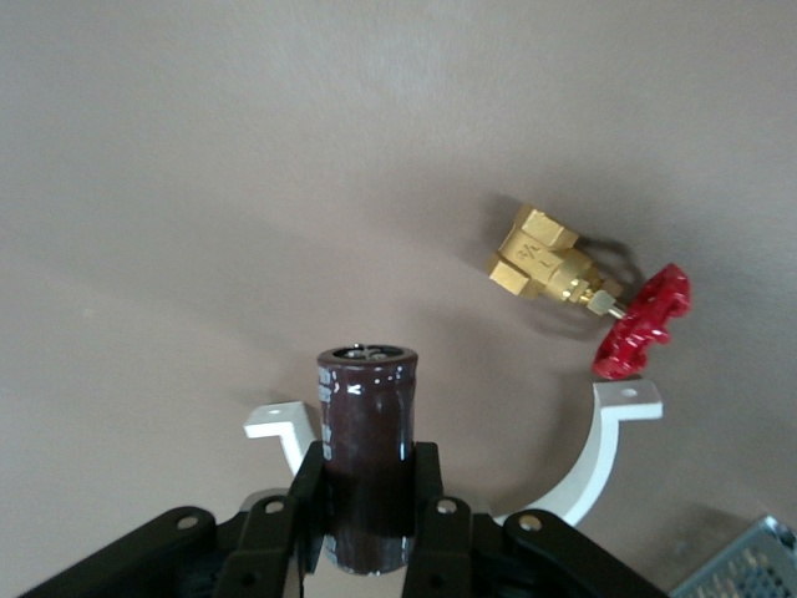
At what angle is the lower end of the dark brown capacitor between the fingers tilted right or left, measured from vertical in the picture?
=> 1° right.
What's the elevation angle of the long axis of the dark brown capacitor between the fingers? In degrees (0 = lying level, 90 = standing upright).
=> 13°.
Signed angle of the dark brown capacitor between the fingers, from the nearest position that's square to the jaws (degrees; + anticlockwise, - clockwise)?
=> 0
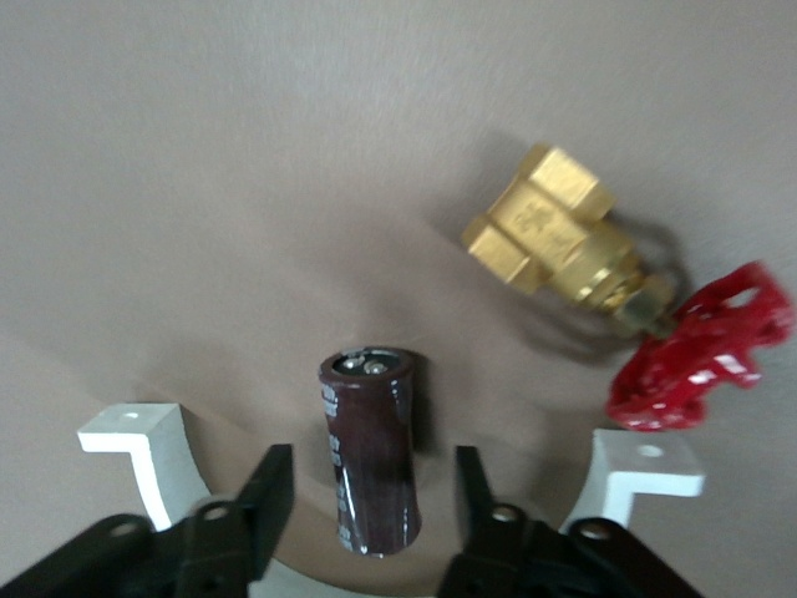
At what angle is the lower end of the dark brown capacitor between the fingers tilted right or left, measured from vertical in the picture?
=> 6° right.
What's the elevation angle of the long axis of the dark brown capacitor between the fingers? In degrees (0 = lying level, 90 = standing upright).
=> 5°.
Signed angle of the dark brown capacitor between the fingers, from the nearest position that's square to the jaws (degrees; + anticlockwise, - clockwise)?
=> 4
